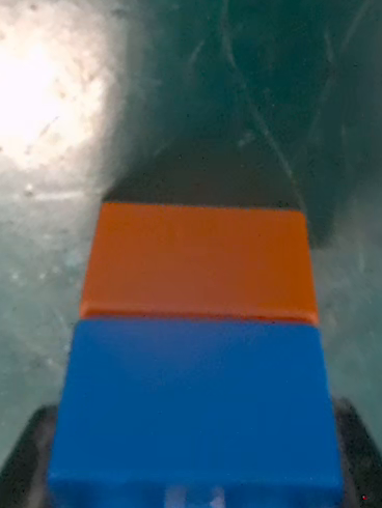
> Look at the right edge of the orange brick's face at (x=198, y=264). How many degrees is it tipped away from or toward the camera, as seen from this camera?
5 degrees away
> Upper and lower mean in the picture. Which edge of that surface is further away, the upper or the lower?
upper
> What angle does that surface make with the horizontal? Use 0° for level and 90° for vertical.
90 degrees
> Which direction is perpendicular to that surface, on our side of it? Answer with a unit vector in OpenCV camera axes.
(0.05, -0.72, -0.69)
